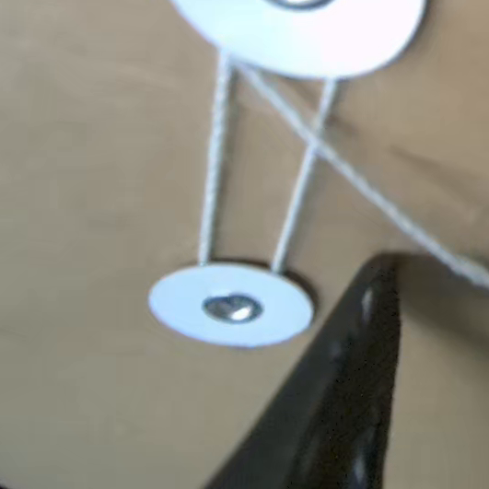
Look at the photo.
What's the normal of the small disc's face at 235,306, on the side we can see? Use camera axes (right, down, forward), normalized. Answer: x=-0.36, y=0.81, z=-0.47
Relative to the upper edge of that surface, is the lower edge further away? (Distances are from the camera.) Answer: Yes
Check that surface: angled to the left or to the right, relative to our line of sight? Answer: Left
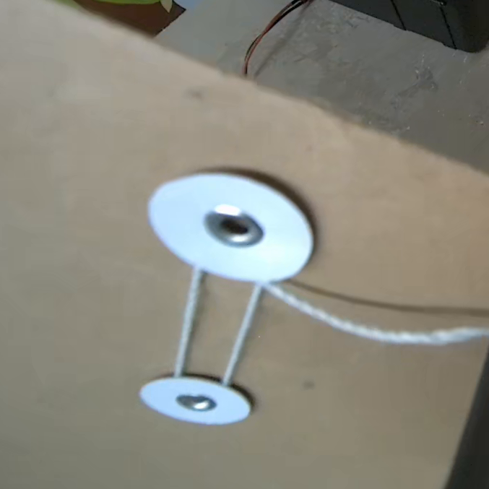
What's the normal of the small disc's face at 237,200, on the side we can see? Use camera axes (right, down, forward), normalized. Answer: x=-0.33, y=0.78, z=-0.54
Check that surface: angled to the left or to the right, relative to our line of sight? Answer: Left
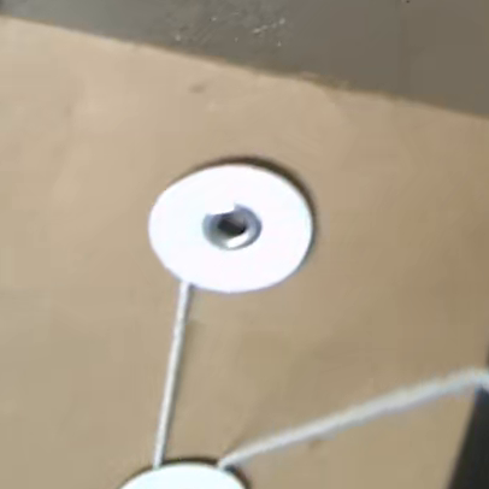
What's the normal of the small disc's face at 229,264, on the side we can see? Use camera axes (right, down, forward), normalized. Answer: x=-0.18, y=0.77, z=-0.61
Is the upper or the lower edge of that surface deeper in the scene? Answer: Lower
